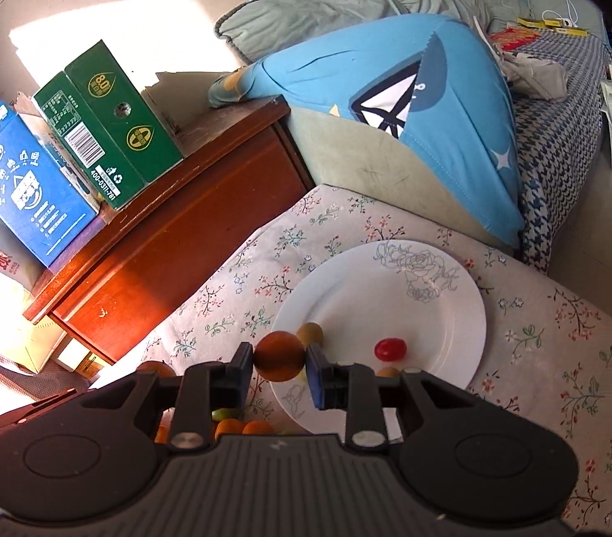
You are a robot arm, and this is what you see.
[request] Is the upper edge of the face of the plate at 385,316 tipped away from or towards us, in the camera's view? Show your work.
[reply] Normal (right, down, forward): [-0.44, -0.62, -0.65]
Result: away
